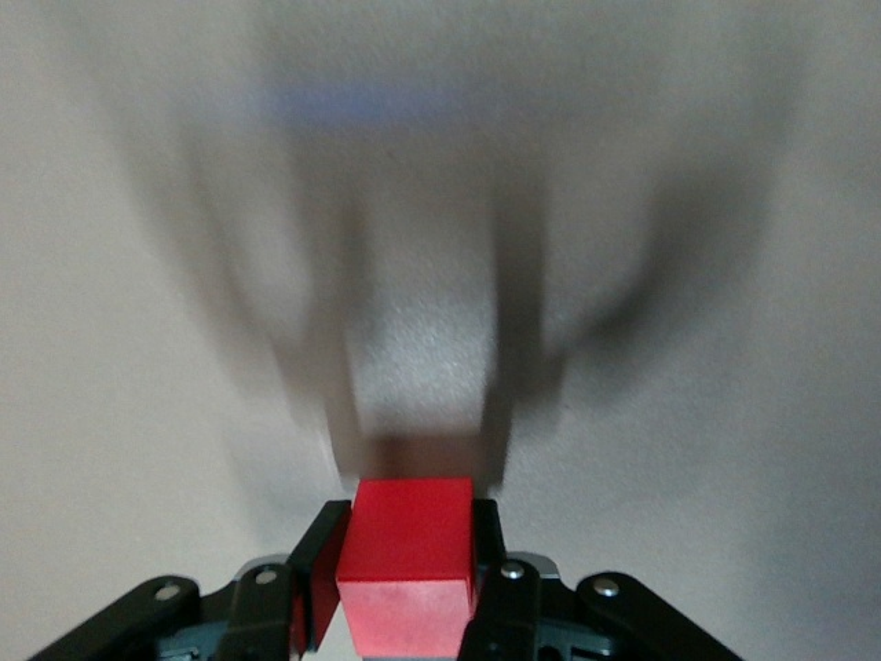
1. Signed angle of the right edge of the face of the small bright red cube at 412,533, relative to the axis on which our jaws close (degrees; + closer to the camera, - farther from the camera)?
1
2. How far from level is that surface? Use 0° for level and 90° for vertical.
82°.
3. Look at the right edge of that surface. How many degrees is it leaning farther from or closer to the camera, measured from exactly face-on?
Closer by 4°.
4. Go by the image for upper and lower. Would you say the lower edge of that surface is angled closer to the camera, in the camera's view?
Yes.
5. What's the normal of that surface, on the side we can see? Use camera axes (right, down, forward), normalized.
(-0.03, -0.92, -0.40)
